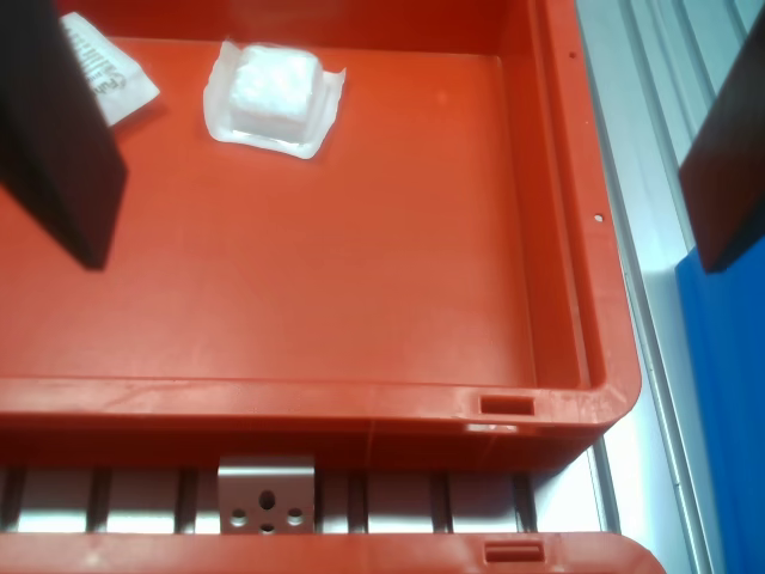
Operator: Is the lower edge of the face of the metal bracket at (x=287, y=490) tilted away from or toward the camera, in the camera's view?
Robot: away
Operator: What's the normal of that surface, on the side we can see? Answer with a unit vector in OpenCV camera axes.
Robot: (0.06, 0.31, -0.95)
